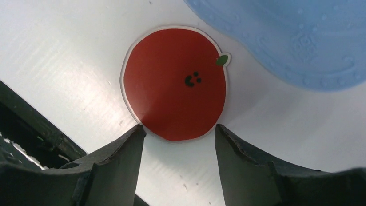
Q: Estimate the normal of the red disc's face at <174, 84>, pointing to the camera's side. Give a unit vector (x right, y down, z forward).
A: (-0.01, 0.16, -0.99)
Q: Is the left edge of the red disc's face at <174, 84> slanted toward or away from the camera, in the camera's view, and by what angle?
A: away from the camera by 3 degrees
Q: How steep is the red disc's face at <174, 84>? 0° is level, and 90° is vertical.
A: 0 degrees
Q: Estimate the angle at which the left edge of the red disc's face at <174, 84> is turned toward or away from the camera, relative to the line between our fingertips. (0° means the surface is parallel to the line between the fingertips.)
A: away from the camera by 1 degree
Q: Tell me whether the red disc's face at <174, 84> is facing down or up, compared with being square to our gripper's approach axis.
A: up
